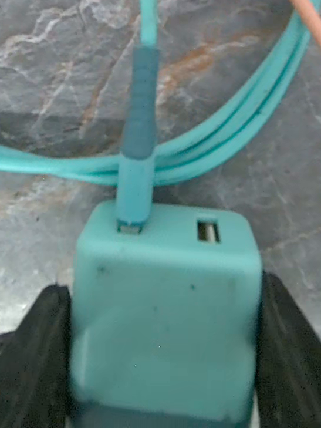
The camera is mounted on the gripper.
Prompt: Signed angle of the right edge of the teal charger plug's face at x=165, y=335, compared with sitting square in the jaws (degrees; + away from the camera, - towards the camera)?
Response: -2

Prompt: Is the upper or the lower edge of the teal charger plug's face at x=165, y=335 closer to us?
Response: Upper.

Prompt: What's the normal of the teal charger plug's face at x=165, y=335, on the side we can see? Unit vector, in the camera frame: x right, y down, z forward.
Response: [-0.02, 0.25, -0.97]

